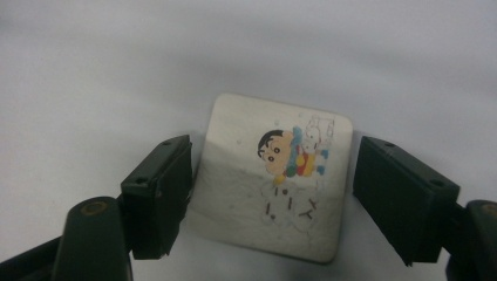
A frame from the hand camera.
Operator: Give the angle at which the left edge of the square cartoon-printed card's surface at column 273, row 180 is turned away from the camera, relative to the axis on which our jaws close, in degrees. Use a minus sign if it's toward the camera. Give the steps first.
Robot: Normal (right, down, forward): [-0.02, -0.14, -0.99]
Line between the fingertips: [1.00, 0.01, 0.01]
Result: 2
